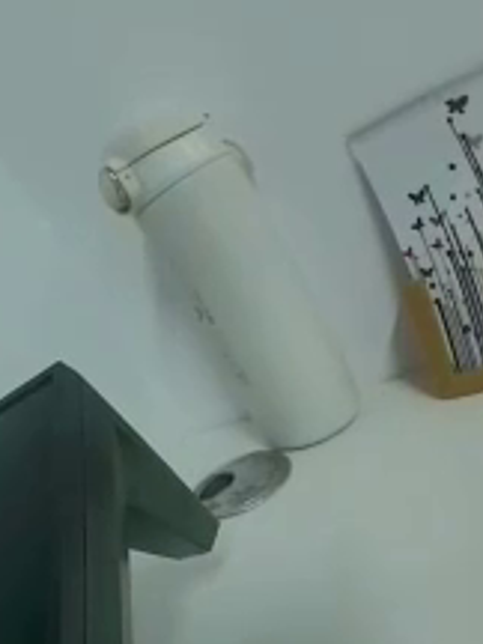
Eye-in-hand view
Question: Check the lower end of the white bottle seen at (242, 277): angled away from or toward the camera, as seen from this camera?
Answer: away

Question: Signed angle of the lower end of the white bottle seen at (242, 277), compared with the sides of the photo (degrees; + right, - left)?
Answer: 29

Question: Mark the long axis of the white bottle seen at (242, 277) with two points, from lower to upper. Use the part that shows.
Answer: (318, 440) and (143, 121)

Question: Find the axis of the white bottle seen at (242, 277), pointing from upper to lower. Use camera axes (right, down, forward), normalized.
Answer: x=0.45, y=0.86, z=0.23

